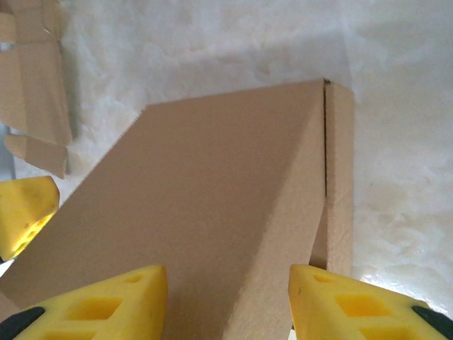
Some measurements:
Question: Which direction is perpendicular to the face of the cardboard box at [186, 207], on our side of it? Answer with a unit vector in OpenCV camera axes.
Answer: x=-0.39, y=-0.65, z=-0.64

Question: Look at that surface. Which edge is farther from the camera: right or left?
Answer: Left.

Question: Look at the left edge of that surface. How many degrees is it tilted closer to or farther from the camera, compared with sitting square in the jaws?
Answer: 23 degrees farther.

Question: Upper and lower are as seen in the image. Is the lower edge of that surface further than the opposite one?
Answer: Nope.

